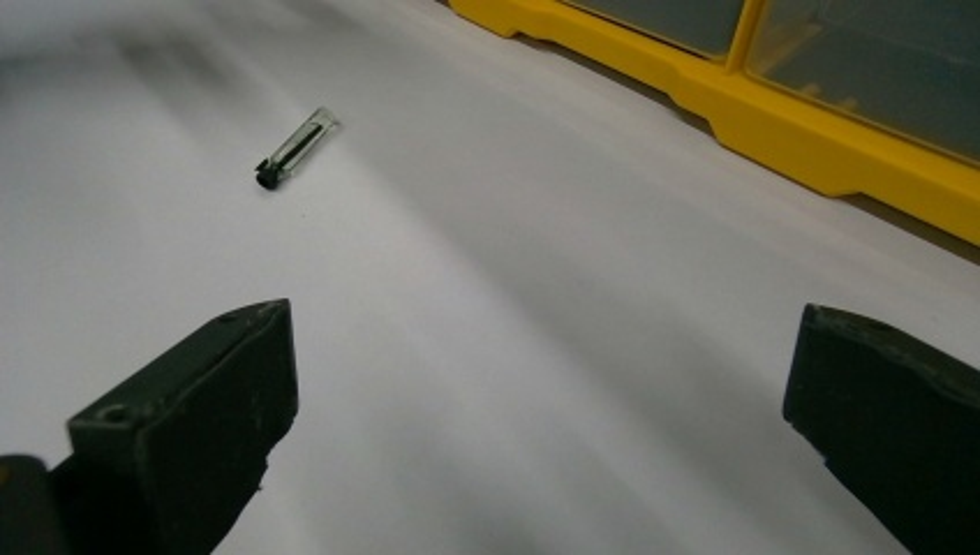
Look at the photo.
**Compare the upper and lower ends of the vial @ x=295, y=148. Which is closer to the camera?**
lower

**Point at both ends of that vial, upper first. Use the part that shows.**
x=329, y=112 and x=261, y=185

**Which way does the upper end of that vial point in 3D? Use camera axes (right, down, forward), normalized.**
(0.34, -0.75, 0.57)

